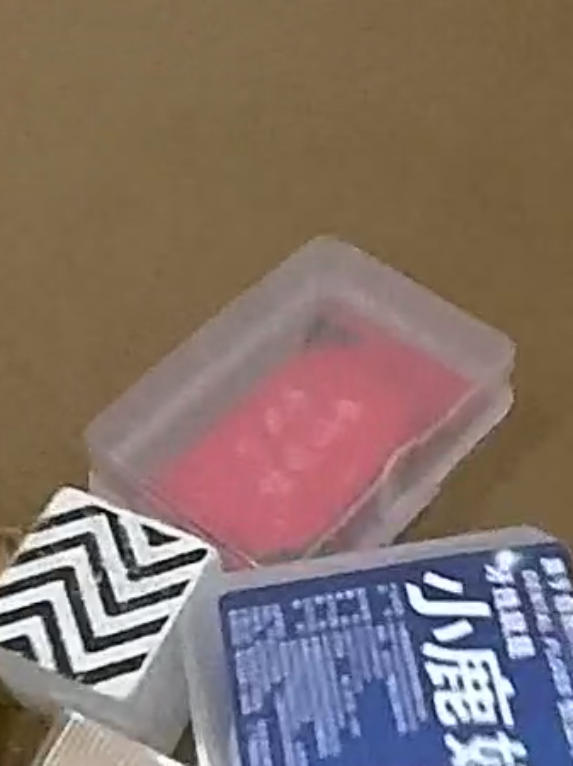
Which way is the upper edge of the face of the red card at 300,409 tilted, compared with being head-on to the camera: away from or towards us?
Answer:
Away
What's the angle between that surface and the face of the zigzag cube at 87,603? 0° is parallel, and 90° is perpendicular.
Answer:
1°
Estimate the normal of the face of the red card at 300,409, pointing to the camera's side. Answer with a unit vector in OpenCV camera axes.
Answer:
[-0.05, -0.66, -0.75]
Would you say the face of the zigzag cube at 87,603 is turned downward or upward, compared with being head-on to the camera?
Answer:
Up
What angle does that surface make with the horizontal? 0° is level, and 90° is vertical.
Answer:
1°
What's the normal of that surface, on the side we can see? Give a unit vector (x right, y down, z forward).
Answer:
[-0.04, -0.65, -0.76]
